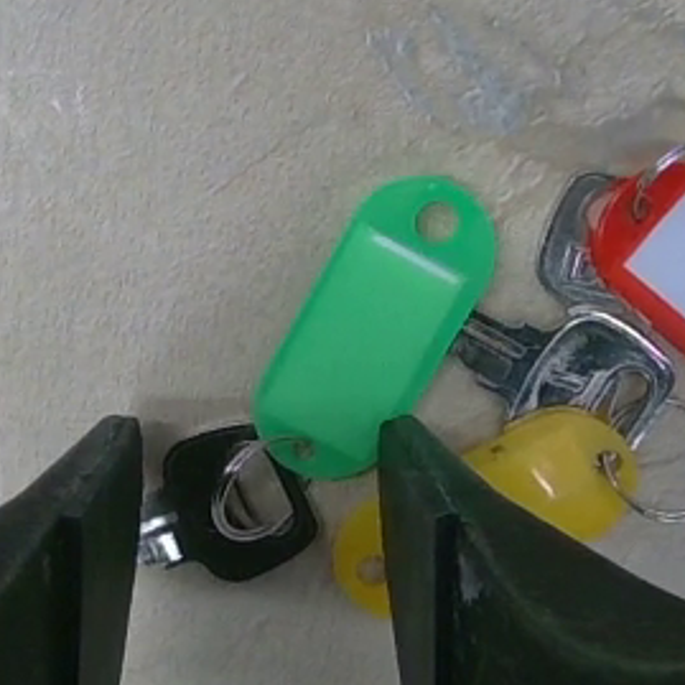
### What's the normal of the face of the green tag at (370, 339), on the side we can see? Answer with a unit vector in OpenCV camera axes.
(-0.02, 0.18, -0.98)

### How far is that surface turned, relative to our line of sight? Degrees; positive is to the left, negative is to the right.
0

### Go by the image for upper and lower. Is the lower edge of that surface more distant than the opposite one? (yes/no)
yes

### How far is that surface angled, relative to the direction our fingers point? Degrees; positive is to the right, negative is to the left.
-7

